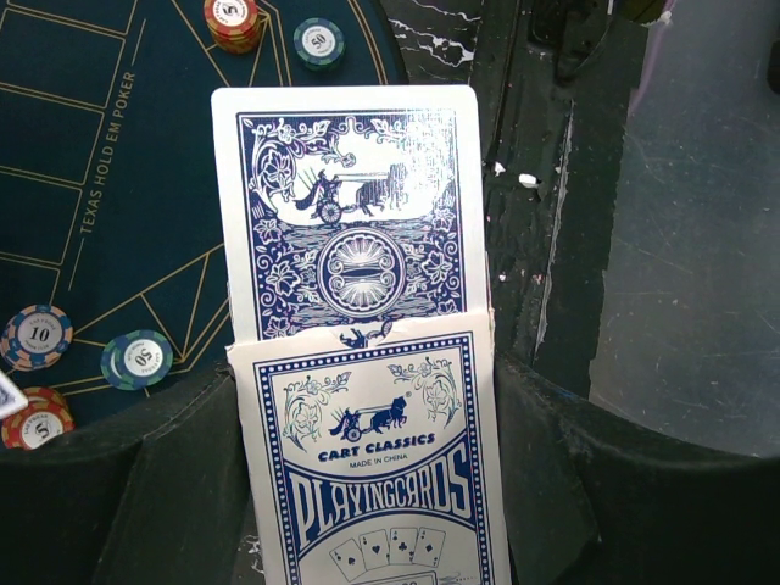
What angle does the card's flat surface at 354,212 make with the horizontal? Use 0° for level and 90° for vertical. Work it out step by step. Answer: Normal (right, down, forward): [0.18, 0.05, -0.98]
Up: [0.18, -0.09, -0.98]
Result: 8°
